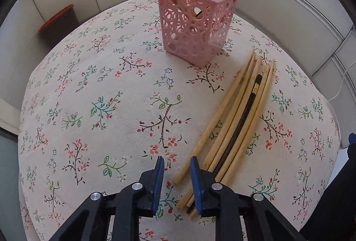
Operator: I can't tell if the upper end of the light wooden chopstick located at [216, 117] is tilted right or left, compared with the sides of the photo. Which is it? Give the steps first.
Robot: Ends: upper [253, 49]; lower [173, 183]
Result: Right
